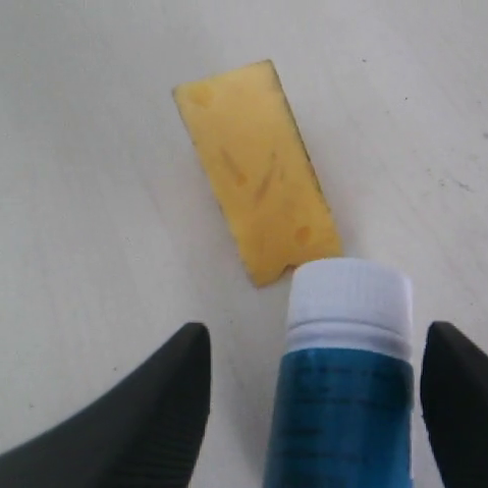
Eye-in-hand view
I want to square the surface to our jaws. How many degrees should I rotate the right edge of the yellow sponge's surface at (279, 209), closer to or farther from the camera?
turn it closer to the camera by 10 degrees

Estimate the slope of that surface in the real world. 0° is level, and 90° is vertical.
47 degrees

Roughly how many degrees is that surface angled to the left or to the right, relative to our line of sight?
right by 6 degrees

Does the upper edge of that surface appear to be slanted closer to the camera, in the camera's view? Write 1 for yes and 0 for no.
1

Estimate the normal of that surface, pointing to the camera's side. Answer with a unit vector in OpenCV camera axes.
[0.04, 0.28, -0.96]

